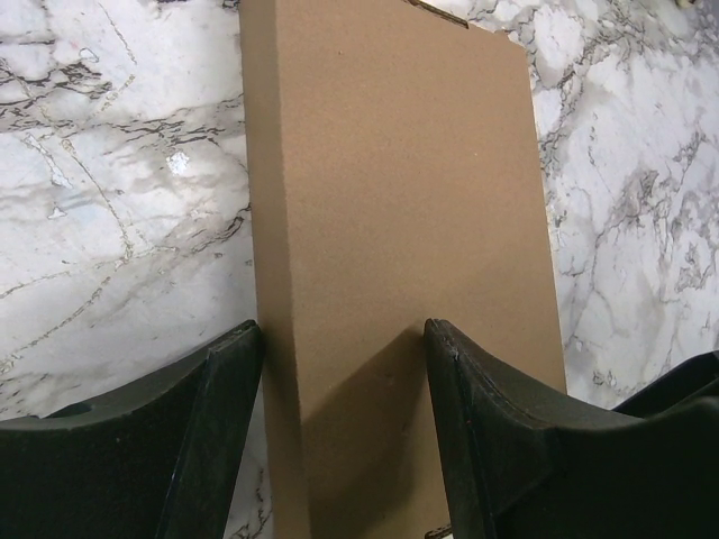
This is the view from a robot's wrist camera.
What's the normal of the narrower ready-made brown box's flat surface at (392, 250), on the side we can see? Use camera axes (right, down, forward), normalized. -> [0.55, -0.12, -0.83]
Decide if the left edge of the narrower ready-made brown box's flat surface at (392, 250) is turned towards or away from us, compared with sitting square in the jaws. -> towards
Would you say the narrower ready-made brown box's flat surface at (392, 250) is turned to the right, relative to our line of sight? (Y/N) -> Y
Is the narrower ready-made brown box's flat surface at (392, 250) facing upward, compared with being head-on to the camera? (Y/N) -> Y
